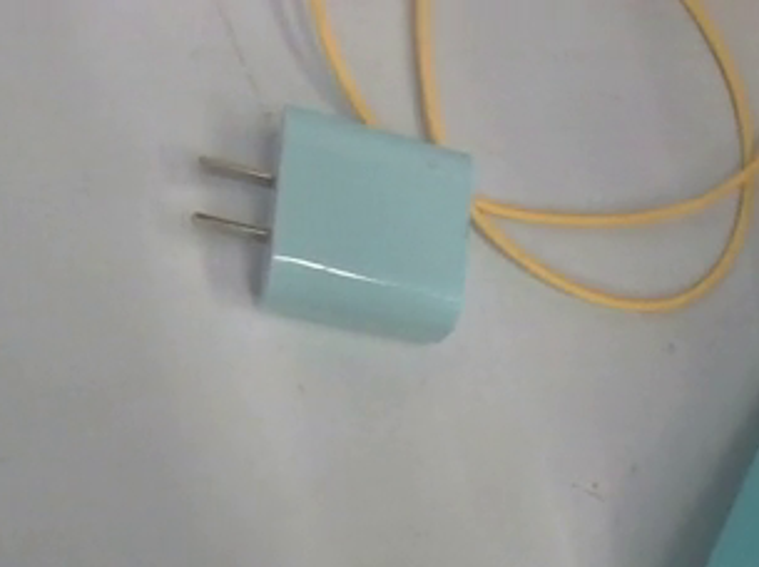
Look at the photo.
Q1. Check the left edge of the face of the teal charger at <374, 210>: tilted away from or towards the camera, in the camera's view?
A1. towards the camera

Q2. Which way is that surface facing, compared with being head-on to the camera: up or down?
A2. up

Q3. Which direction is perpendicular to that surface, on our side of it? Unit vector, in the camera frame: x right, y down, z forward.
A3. (0.21, -0.30, -0.93)

